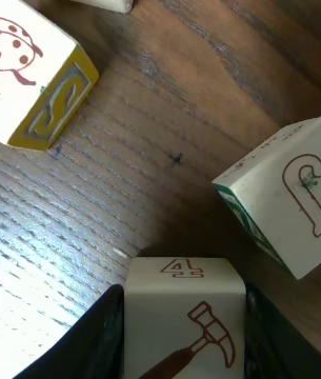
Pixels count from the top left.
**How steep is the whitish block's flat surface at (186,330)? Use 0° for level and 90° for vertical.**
1 degree

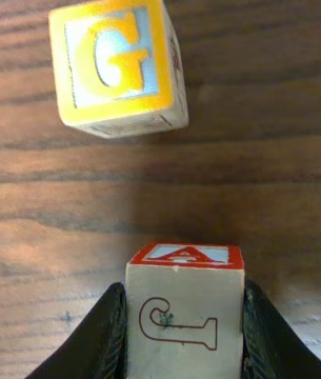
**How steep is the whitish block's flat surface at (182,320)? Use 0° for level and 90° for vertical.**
6 degrees

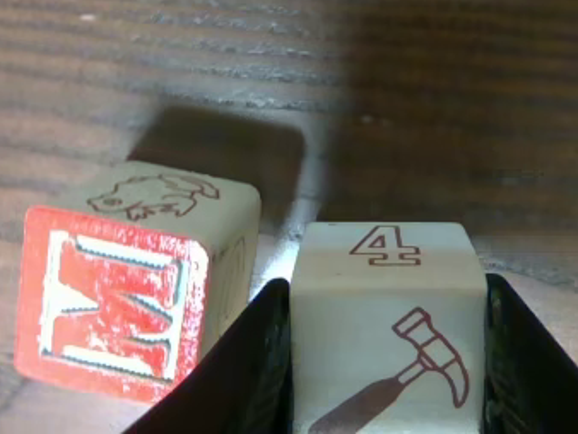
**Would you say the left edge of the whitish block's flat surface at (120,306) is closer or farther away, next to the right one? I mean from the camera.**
Farther away

